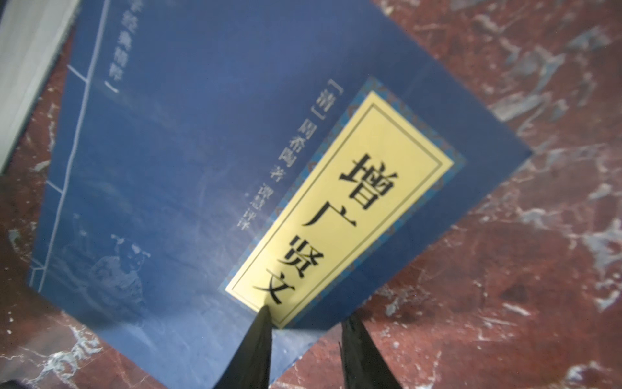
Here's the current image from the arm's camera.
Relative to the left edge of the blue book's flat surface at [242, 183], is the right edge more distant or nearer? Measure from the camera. nearer
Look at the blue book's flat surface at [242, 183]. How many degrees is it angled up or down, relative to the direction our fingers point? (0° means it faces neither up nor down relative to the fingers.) up by 7 degrees
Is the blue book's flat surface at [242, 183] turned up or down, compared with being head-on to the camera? down
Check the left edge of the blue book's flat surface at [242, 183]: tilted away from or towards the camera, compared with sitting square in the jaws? away
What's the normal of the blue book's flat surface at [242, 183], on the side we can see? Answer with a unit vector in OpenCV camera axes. (-0.15, 0.34, -0.93)
